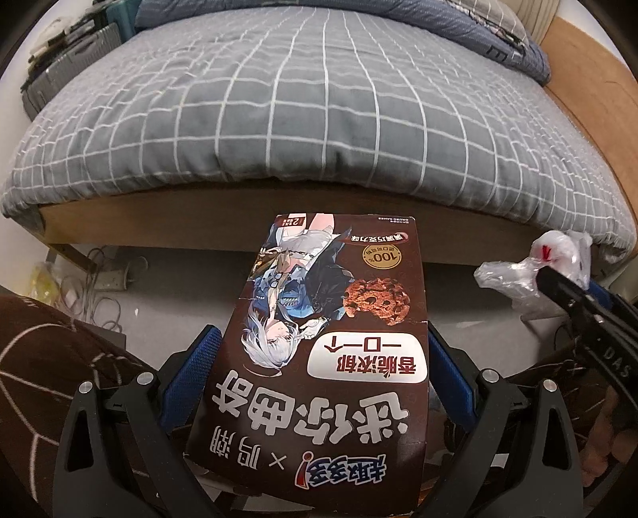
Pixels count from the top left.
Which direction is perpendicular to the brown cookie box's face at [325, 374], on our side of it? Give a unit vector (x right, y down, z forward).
[-0.14, -0.68, -0.72]

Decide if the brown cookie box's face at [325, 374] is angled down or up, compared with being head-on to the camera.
up

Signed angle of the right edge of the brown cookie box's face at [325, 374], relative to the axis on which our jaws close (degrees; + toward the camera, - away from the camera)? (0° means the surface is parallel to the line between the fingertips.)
9

